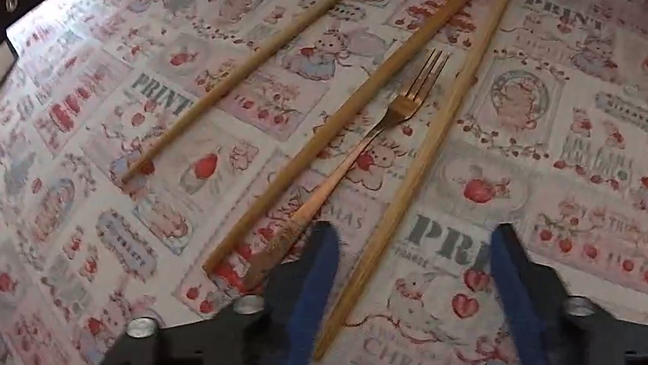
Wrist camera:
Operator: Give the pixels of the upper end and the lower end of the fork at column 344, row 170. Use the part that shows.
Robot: column 449, row 55 and column 242, row 286
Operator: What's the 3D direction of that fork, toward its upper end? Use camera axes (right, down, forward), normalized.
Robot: x=0.65, y=-0.71, z=0.27
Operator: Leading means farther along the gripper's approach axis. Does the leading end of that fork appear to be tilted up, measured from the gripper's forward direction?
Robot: Yes
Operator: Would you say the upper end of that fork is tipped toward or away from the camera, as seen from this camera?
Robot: Away
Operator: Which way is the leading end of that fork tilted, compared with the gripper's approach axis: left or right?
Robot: Right
